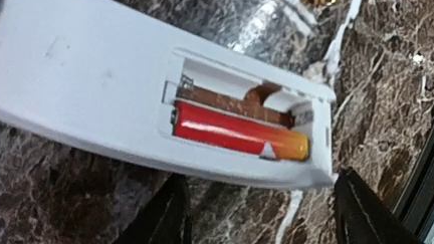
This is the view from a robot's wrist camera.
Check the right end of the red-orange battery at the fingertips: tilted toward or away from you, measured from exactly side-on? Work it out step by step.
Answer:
Ends: right (x=309, y=151); left (x=171, y=116)
Axis, left to right (right, down, forward): (0.87, 0.25, 0.42)
Result: away
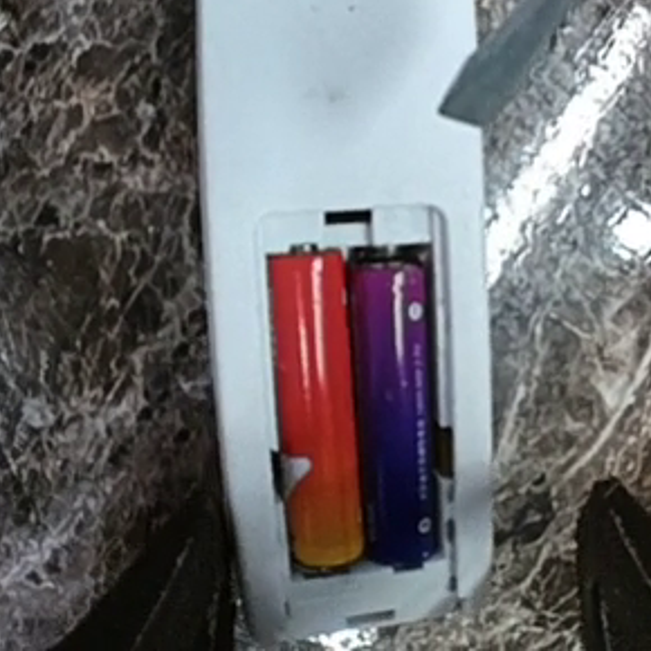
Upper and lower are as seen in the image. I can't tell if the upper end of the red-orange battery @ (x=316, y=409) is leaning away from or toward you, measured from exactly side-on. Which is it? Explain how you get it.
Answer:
Ends: upper (x=305, y=250); lower (x=329, y=568)
Axis, lower to upper (right, down, forward): (-0.06, -0.97, -0.23)
Result: toward
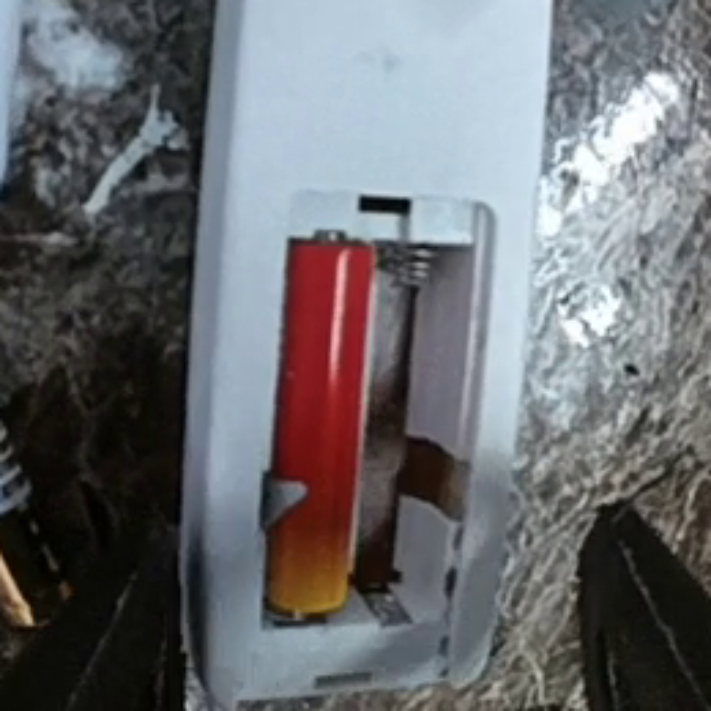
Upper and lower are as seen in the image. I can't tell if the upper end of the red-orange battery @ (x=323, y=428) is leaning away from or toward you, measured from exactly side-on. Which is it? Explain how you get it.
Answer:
Ends: upper (x=333, y=239); lower (x=313, y=618)
Axis, lower to upper (right, down, forward): (0.06, -0.97, -0.24)
Result: toward
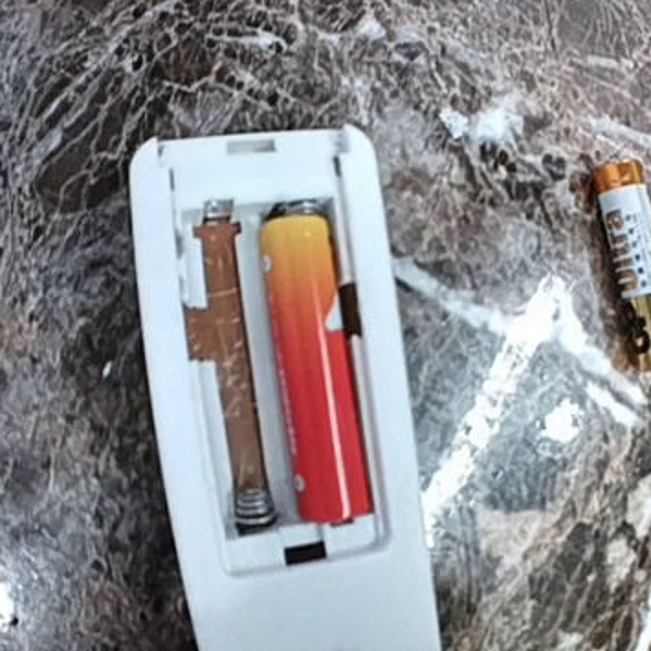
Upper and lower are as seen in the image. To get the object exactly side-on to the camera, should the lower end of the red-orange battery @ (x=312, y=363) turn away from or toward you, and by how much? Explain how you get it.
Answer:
Ends: lower (x=340, y=522); upper (x=287, y=204)
Axis, upper to lower (right, down, forward): (0.16, 0.98, -0.08)
Result: turn it away from me by 1°
